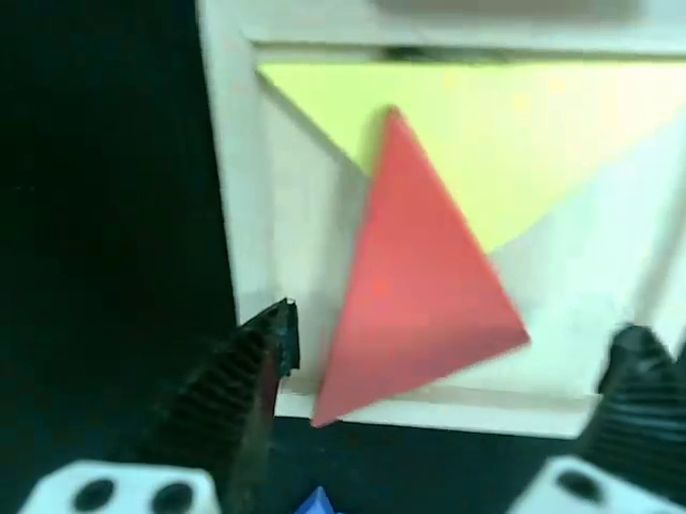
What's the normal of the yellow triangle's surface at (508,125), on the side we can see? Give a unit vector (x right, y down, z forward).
x=-0.03, y=0.49, z=-0.87
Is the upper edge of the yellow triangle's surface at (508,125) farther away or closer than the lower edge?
closer
